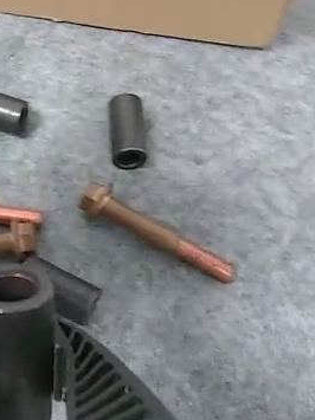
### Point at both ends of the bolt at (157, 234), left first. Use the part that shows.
(84, 193) and (235, 276)

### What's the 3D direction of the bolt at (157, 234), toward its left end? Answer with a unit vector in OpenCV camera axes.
[-0.87, -0.49, -0.02]

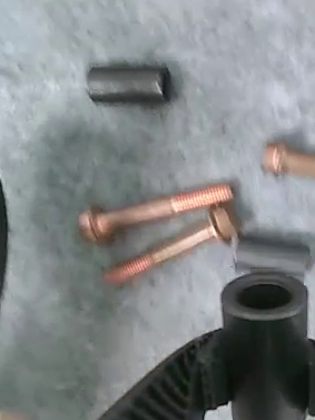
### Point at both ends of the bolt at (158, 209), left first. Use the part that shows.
(79, 230) and (231, 190)

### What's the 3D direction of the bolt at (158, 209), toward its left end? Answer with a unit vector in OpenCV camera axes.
[-0.93, 0.27, 0.26]

